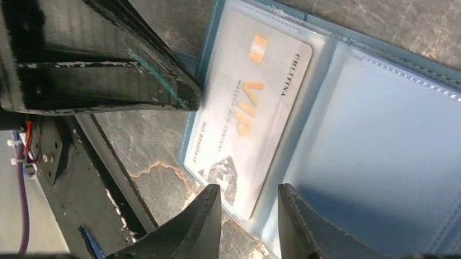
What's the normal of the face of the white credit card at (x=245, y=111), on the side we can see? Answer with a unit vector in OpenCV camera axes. x=-0.73, y=0.08, z=-0.67
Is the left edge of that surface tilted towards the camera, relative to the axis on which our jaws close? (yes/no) No.
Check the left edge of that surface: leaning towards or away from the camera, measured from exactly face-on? Away.
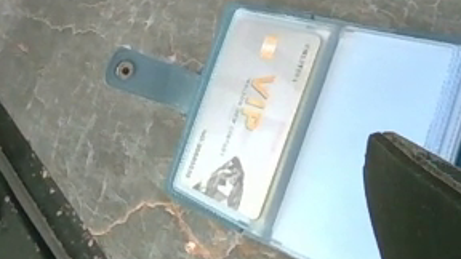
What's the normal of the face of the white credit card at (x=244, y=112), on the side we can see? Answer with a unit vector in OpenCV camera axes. x=-0.66, y=-0.22, z=-0.72
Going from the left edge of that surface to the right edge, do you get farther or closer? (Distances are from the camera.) Closer.
